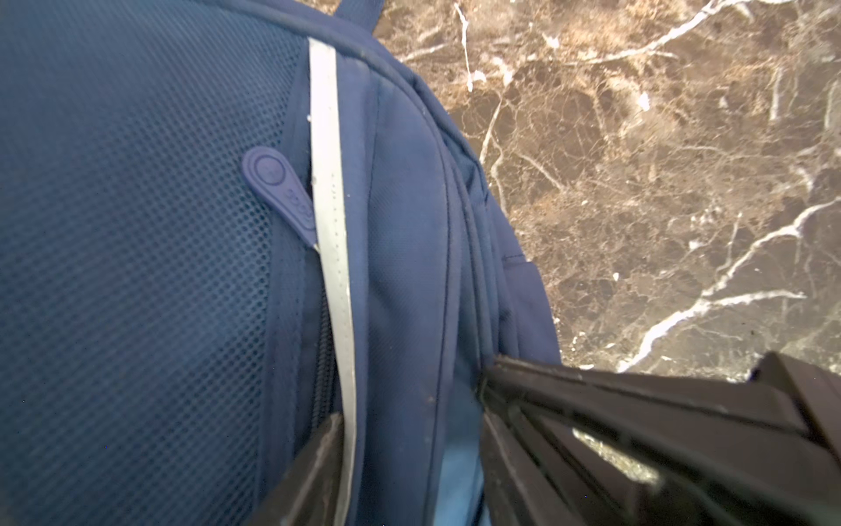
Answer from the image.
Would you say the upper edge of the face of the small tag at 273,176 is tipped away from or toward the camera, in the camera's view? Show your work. Normal (right, down, forward): [0.47, -0.27, -0.84]
Result: away from the camera
